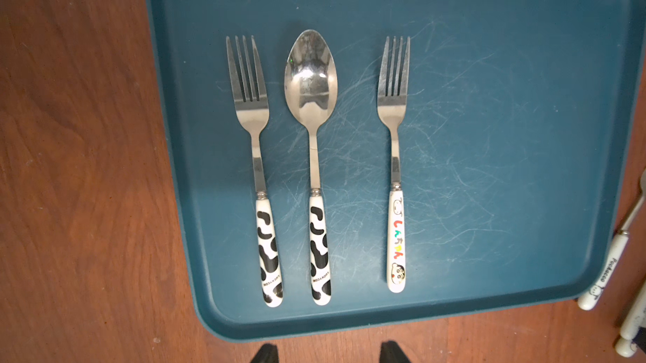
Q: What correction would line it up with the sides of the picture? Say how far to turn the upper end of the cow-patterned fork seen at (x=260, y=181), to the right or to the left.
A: turn it right by 6 deg
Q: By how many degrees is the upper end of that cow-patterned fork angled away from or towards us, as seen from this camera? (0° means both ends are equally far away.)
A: away by 2 deg
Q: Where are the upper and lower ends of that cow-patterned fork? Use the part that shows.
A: (x=243, y=36) and (x=274, y=306)
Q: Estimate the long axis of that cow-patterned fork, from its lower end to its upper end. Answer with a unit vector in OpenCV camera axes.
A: (-0.09, -1.00, 0.00)
